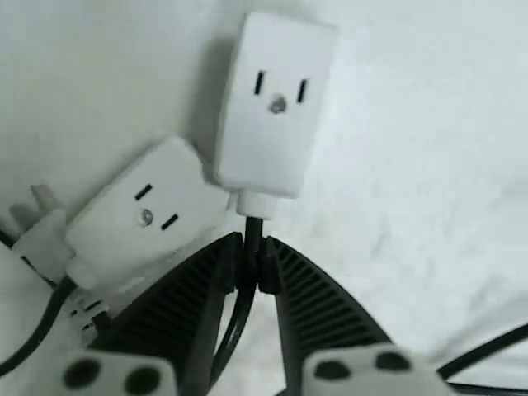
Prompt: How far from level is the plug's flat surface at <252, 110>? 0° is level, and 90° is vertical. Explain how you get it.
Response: Normal (right, down, forward): (-0.06, 0.21, -0.98)
Up: (-0.06, 0.26, -0.96)
Result: 3 deg

